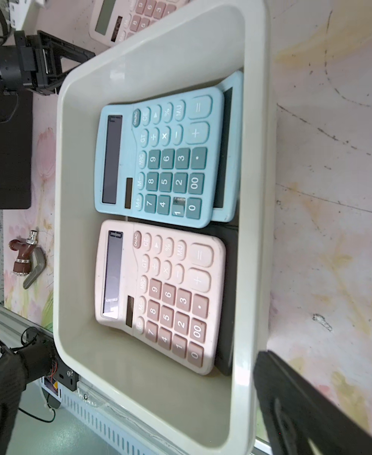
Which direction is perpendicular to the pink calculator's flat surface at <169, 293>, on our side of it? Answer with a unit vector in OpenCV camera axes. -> [-0.49, 0.01, -0.87]
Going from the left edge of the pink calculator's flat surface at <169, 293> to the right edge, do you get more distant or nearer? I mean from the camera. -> Nearer
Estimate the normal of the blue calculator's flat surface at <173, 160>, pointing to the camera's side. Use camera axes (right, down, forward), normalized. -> [-0.49, 0.03, -0.87]
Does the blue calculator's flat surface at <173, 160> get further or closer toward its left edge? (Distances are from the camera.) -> Further
